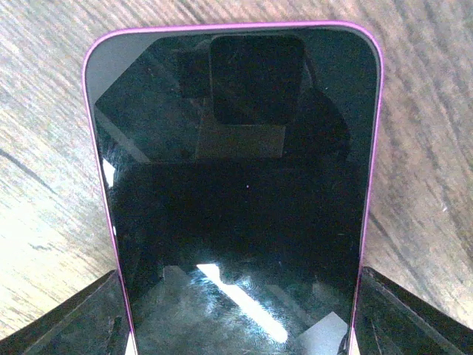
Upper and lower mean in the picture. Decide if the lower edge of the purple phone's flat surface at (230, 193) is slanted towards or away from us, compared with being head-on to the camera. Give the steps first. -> Normal (right, down, forward): [0.00, 0.29, -0.96]
Result: Away.
